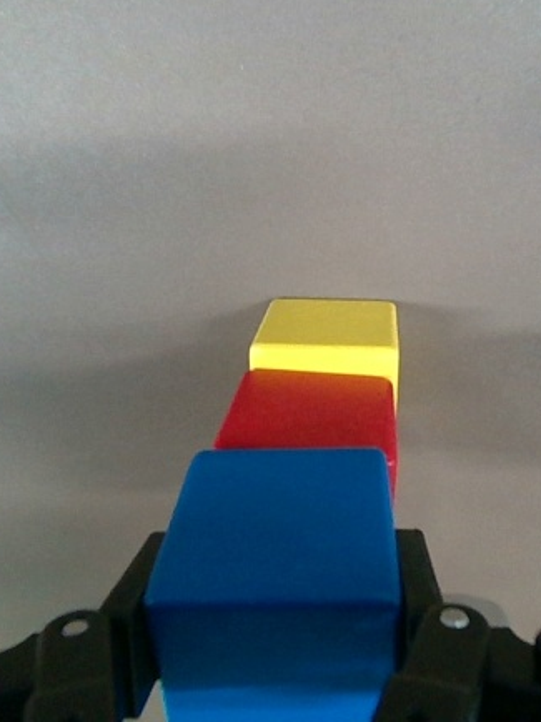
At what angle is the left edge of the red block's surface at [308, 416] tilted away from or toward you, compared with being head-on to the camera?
Toward by 2°
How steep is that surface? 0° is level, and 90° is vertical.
88°
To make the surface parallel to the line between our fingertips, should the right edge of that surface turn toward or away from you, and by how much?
Turn it toward me by 2°
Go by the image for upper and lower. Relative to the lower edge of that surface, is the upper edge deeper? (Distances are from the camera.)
Yes
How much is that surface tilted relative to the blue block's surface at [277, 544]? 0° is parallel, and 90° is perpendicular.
5°
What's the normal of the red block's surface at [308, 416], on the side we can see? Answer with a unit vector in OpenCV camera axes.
(-0.01, -0.89, -0.45)
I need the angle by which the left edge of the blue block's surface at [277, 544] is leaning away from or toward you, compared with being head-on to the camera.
Away by 8°
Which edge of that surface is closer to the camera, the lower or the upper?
Lower
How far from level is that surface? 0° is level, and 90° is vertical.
86°
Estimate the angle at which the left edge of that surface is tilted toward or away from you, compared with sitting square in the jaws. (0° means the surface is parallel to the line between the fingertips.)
Away by 3°
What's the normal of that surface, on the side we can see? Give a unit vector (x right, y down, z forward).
(-0.10, -0.88, -0.46)
